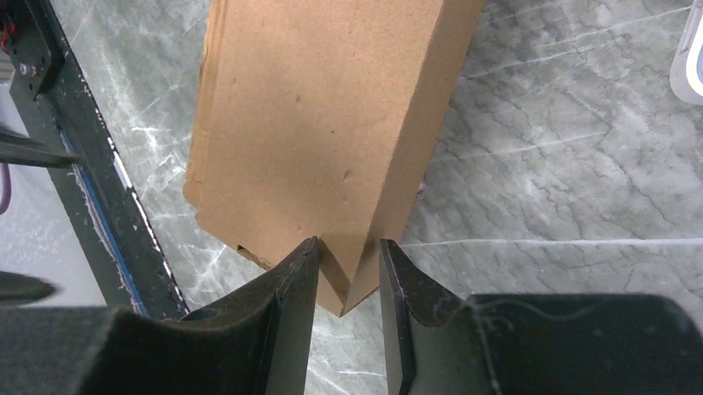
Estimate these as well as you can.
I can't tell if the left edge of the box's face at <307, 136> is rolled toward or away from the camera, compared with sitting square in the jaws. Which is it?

away

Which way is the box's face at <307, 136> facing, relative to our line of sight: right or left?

left

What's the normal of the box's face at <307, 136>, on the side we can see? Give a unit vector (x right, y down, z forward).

[-0.51, 0.15, -0.85]

